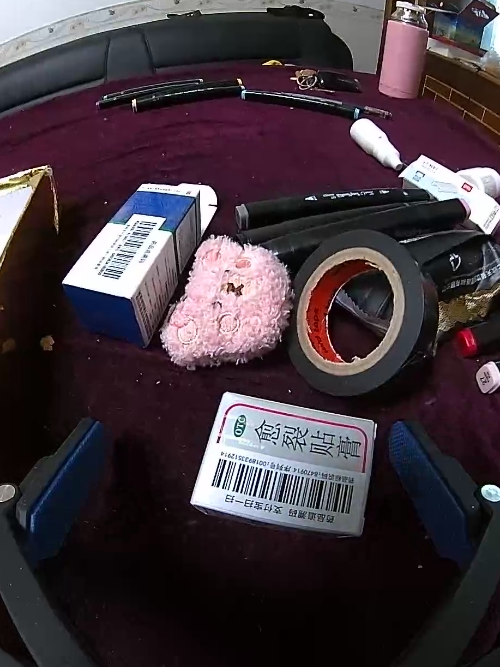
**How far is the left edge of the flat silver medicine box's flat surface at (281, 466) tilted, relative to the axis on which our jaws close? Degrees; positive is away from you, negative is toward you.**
0

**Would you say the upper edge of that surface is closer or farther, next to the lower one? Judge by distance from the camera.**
farther

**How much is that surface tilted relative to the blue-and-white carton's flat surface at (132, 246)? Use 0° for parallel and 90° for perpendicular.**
2°

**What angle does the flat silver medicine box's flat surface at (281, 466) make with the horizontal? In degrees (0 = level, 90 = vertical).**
1°

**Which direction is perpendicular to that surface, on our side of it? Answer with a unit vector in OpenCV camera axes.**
(0.02, -0.55, -0.83)

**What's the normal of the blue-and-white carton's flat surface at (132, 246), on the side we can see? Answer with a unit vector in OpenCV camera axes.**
(0.05, -0.55, -0.83)

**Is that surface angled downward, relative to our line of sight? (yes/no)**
no

